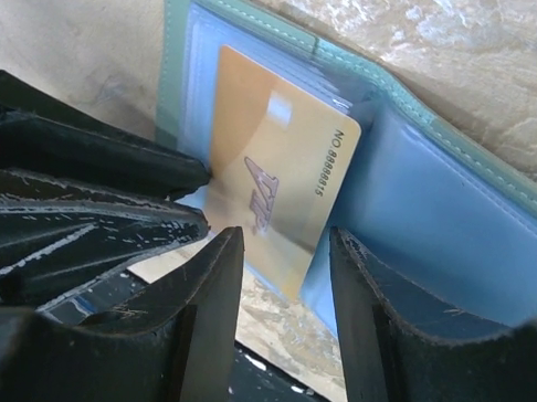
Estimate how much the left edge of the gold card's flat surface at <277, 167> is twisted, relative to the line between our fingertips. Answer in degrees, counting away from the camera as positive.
38

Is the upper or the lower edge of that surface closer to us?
upper

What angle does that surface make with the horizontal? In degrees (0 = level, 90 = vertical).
7 degrees

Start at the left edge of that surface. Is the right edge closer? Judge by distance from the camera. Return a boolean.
true

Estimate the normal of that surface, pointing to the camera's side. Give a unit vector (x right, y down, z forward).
x=-0.65, y=0.44, z=-0.62

